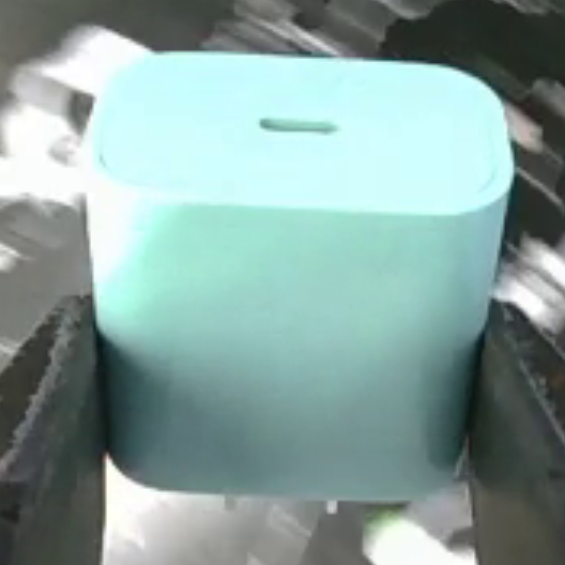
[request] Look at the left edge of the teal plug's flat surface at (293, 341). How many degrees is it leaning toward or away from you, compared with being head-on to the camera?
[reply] Away from me by 3 degrees
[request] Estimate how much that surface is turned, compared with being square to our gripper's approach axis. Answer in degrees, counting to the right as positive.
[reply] -2
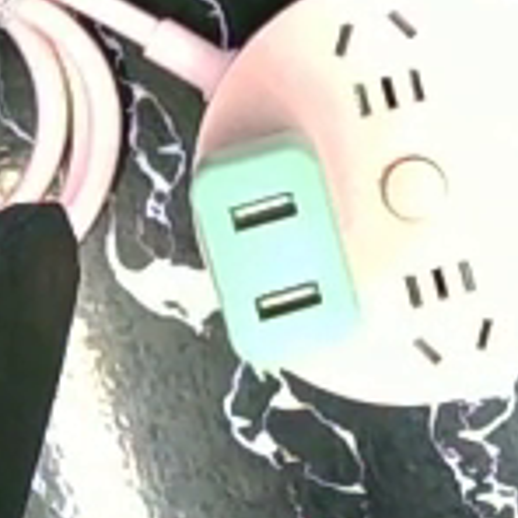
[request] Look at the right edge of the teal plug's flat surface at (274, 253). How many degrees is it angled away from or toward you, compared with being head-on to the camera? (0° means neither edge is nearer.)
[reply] Toward me by 2 degrees
